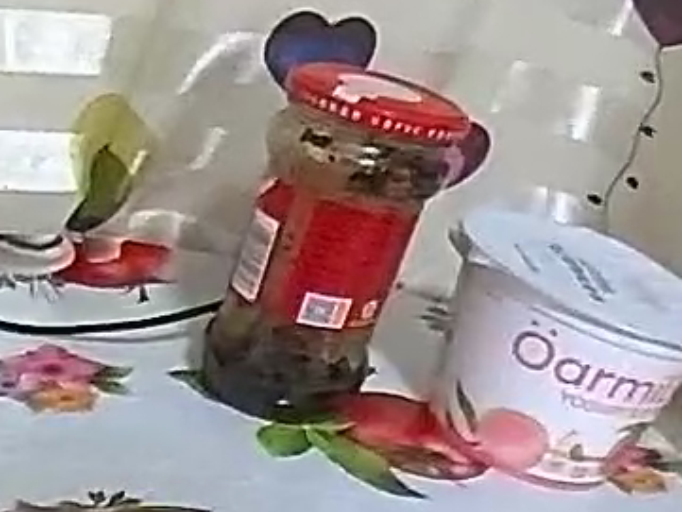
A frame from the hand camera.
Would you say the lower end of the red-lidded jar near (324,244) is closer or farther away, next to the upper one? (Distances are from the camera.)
Farther away
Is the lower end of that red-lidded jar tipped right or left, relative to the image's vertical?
Left
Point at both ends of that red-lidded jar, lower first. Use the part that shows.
(263,418) and (390,74)
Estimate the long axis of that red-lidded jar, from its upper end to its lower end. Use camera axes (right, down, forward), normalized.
x=-0.30, y=0.89, z=0.34
